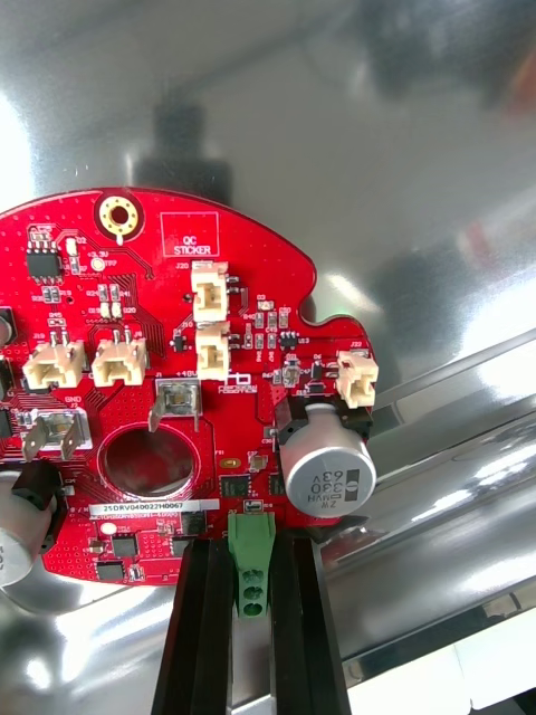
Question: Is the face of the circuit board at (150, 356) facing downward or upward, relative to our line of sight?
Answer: Down

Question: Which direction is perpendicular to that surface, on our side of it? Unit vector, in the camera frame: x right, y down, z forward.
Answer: x=0.11, y=0.42, z=-0.90

